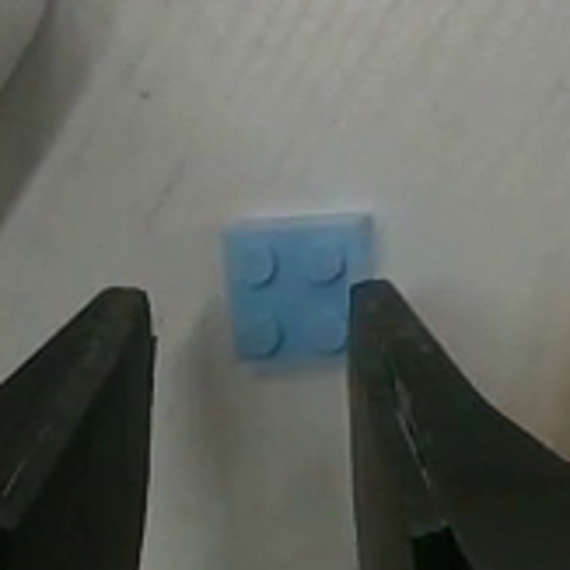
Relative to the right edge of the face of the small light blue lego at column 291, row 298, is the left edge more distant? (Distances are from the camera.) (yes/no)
yes
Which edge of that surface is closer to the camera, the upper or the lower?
upper
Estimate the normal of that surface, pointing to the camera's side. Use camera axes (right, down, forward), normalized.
x=-0.22, y=0.15, z=-0.96
